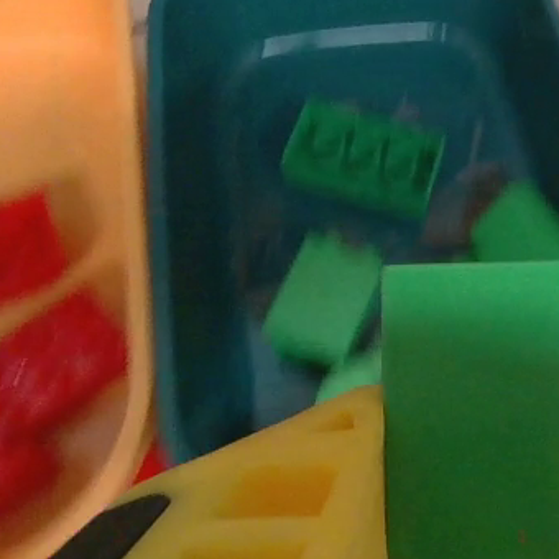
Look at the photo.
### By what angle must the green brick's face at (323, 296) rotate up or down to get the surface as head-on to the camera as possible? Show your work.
Normal (right, down, forward): x=-0.13, y=-0.34, z=-0.93
Result: turn it down by 18 deg

